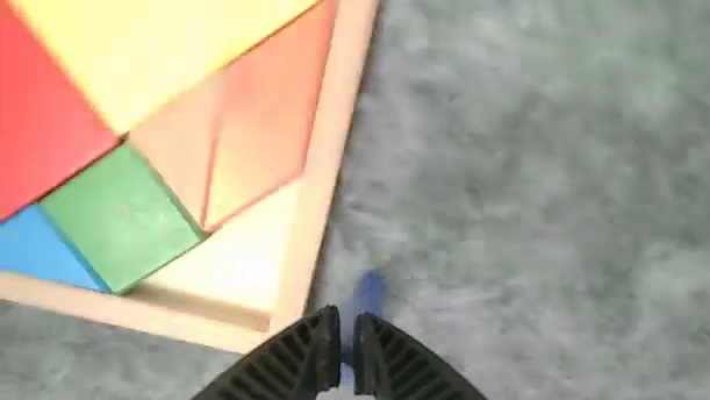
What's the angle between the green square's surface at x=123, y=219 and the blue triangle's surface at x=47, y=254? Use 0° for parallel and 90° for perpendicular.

3°

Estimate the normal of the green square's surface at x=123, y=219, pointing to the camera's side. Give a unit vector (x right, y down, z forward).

[-0.07, 0.22, -0.97]

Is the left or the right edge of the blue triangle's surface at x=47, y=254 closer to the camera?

right

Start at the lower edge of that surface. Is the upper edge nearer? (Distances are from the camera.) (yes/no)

yes

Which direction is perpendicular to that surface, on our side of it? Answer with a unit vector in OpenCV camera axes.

[-0.10, 0.25, -0.96]

